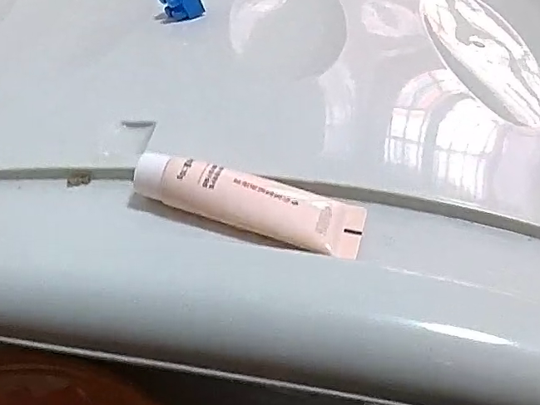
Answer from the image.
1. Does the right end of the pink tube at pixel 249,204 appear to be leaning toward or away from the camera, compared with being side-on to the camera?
Toward the camera
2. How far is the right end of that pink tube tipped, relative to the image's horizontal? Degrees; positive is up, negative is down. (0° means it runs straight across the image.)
-18
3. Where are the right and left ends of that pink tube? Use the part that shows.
361,244 and 134,172
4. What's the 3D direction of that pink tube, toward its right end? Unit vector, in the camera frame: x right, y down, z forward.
[0.93, 0.28, -0.25]
